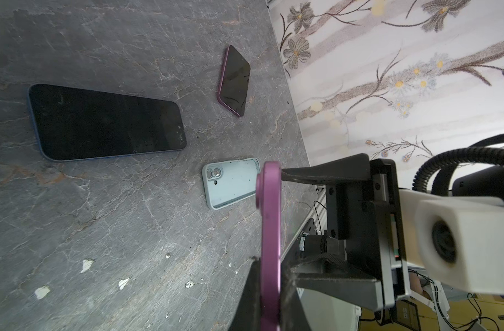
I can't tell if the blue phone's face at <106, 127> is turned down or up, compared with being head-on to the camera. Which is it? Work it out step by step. Normal (right, down, forward): [0.77, -0.16, -0.62]
Result: up
